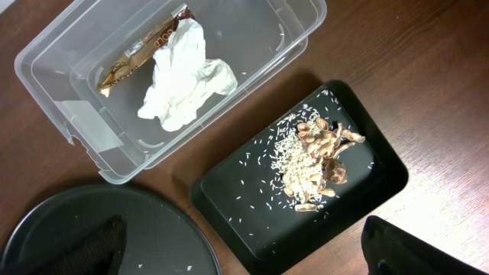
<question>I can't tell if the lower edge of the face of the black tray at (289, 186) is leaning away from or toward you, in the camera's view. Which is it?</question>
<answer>away</answer>
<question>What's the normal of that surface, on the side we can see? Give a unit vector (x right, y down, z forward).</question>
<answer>[-0.04, 0.09, -0.99]</answer>
